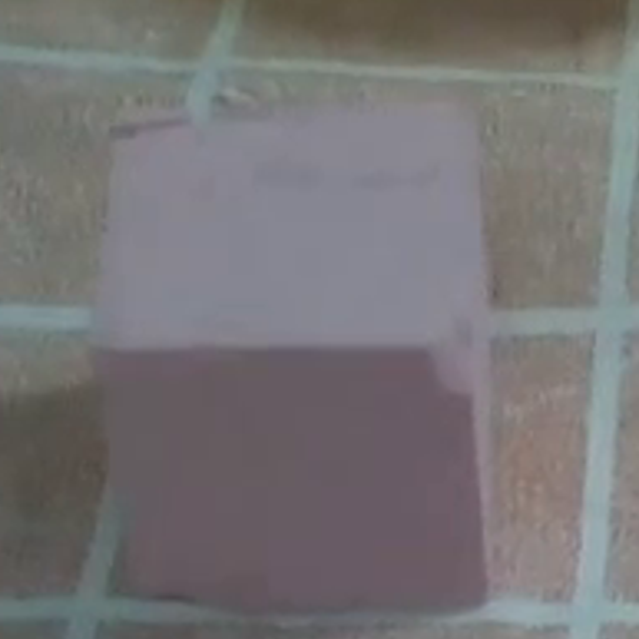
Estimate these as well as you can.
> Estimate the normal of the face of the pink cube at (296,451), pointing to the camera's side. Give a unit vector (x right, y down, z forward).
[-0.10, 0.67, -0.73]
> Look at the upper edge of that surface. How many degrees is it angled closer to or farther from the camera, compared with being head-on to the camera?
45° closer
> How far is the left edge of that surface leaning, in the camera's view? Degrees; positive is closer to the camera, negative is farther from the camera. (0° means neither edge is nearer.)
-9
